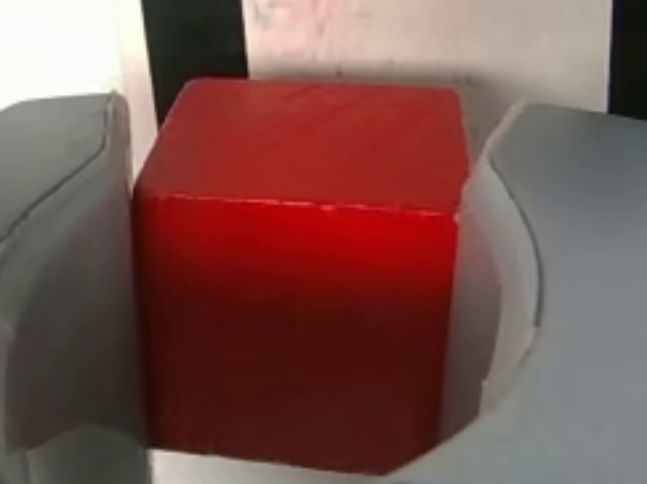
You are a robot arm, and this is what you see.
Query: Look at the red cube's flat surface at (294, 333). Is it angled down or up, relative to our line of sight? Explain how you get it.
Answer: Normal (right, down, forward): x=-0.09, y=0.44, z=-0.89
Result: down
